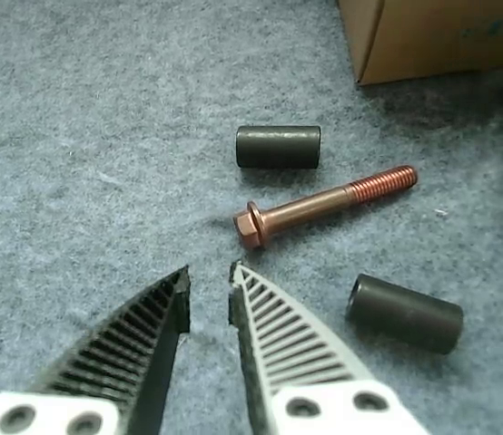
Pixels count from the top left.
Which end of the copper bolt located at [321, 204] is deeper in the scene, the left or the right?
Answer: The right end
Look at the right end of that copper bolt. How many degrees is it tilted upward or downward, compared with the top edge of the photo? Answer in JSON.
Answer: {"direction": "up", "degrees": 18}
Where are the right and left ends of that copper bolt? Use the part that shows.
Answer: [416, 172] and [237, 231]
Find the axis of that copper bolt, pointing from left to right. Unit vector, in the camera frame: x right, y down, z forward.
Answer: [0.94, -0.31, 0.16]
